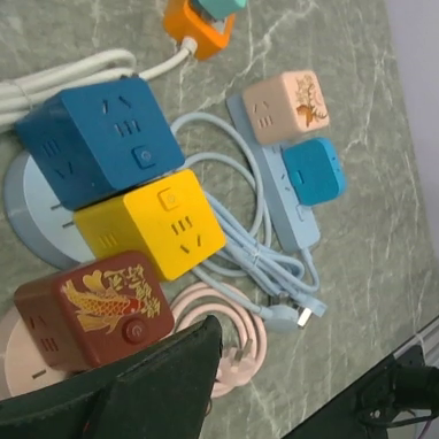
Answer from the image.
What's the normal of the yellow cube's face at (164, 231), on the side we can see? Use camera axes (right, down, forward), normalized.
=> (0.65, -0.18, -0.74)
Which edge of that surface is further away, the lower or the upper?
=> upper
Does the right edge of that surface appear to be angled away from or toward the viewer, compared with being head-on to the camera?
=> away
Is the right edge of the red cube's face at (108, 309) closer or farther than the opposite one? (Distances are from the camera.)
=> farther
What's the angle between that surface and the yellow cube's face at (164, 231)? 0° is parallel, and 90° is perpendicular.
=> 2 degrees
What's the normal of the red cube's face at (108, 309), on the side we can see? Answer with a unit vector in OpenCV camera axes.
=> (0.65, -0.21, -0.73)
